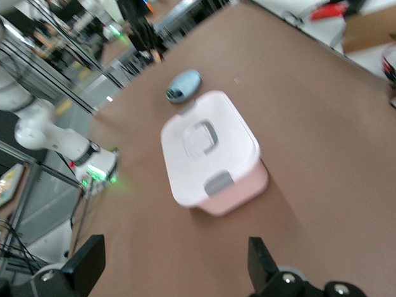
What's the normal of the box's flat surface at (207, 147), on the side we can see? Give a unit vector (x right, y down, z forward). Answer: (-0.53, -0.54, -0.66)
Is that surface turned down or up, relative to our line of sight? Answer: up
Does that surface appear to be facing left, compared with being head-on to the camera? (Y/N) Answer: Y
